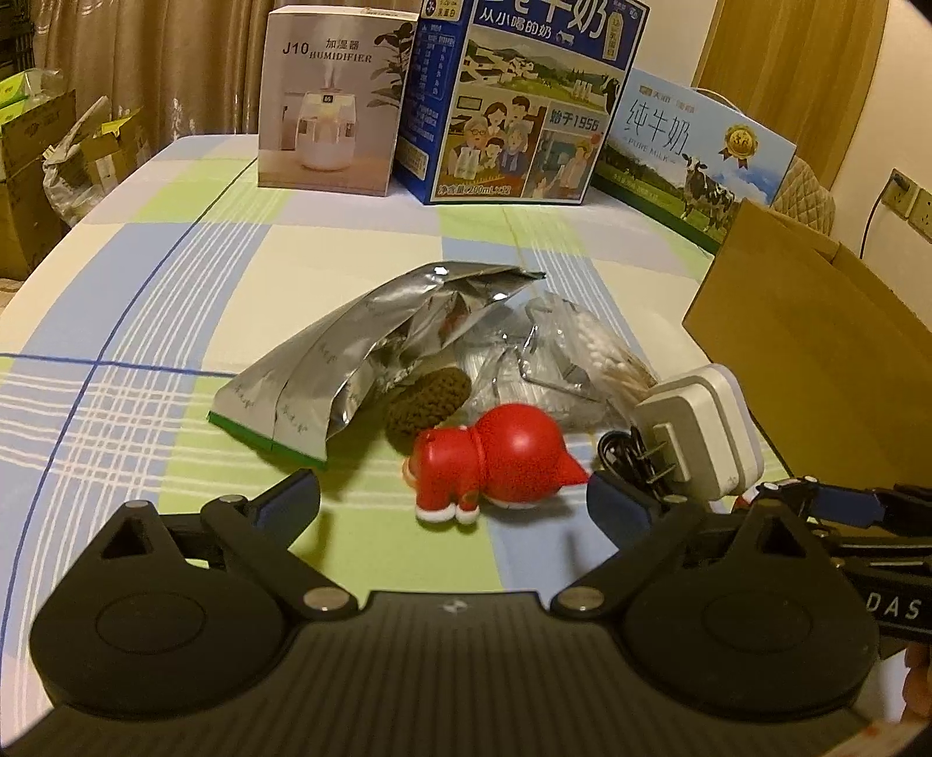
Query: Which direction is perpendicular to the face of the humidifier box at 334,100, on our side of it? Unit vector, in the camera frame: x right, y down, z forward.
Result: (0.10, 0.72, -0.69)
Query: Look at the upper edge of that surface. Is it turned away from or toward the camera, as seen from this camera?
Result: Toward the camera.
